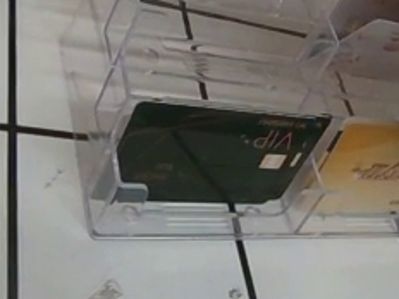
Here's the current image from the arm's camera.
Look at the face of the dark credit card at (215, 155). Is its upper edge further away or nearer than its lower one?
nearer
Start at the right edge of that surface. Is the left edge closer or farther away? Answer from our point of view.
closer
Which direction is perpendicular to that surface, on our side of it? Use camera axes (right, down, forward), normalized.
[0.33, 0.70, -0.63]
